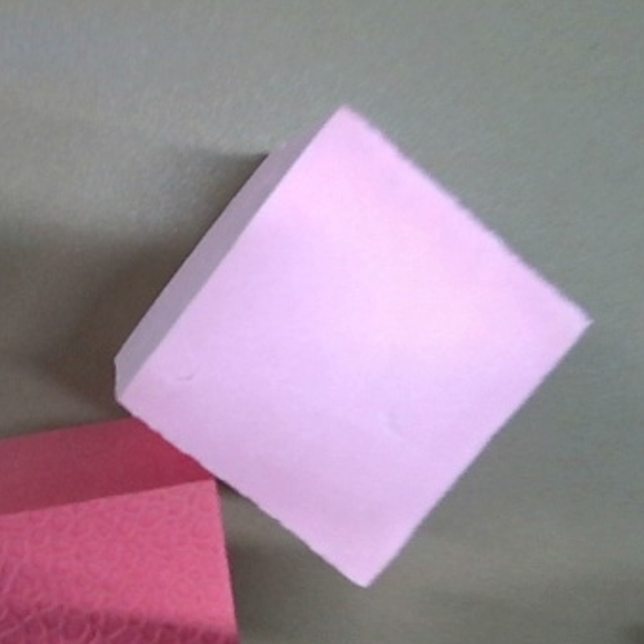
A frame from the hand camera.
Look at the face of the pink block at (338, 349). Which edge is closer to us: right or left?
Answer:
The left edge
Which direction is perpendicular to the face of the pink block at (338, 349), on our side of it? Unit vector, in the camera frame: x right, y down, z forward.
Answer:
x=0.24, y=0.09, z=-0.97
